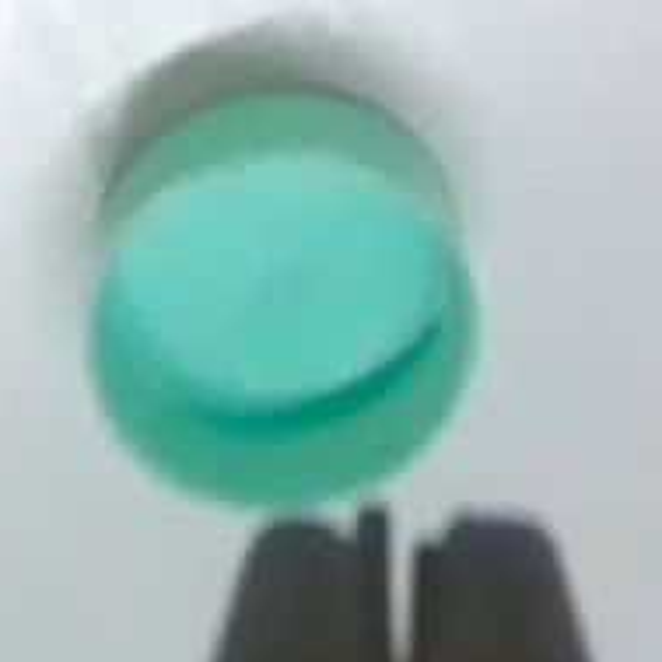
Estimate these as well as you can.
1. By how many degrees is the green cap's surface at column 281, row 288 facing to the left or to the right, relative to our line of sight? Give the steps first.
Normal (right, down, forward): x=0.07, y=0.63, z=-0.77
Result: Right by 4 deg.
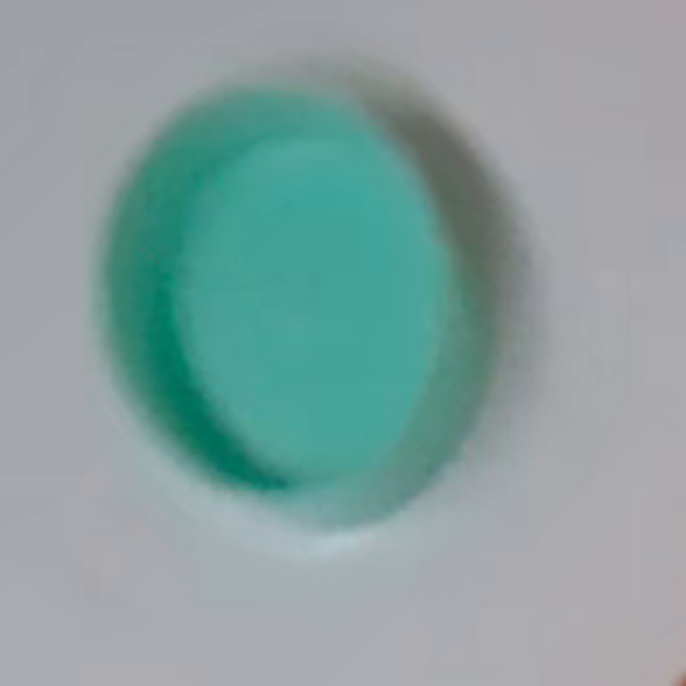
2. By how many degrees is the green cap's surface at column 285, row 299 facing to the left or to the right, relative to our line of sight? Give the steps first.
Normal (right, down, forward): x=-0.40, y=-0.28, z=-0.87
Result: Left by 26 deg.
